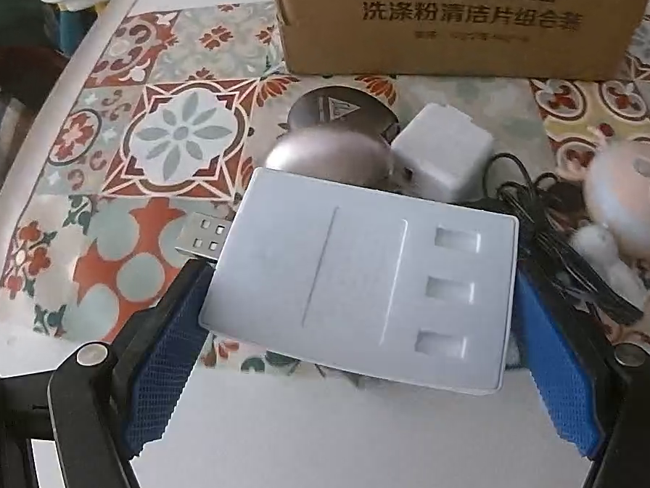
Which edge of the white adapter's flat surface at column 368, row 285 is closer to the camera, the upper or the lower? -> Lower
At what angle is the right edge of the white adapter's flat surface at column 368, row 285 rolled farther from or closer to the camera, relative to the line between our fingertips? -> 2° closer
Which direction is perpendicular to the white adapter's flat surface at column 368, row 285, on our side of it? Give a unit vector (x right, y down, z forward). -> [-0.09, -0.36, -0.93]
